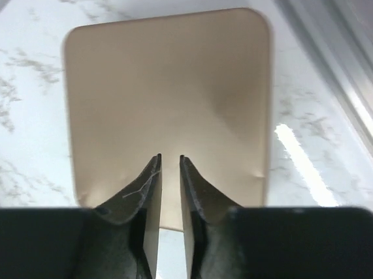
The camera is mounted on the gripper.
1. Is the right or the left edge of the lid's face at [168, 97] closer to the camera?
right
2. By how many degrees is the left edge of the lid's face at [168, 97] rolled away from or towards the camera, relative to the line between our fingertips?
away by 20 degrees
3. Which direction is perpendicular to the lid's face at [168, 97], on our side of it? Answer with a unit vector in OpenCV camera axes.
(-0.29, 0.21, -0.94)
